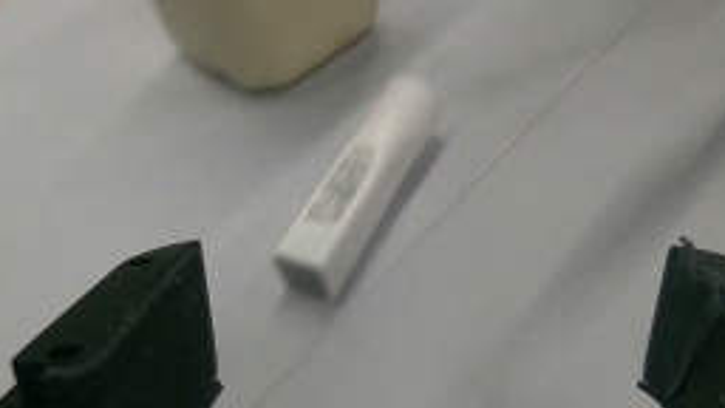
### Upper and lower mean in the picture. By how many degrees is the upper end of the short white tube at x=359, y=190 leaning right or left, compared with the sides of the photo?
right by 33 degrees

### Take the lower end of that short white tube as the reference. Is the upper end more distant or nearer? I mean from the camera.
more distant

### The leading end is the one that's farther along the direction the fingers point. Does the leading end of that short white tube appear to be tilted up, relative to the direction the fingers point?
yes

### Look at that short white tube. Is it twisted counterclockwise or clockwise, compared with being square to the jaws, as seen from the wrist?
clockwise

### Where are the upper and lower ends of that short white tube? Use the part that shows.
x=426, y=85 and x=296, y=288

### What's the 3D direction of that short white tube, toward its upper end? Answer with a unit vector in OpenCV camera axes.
(0.46, -0.71, 0.53)

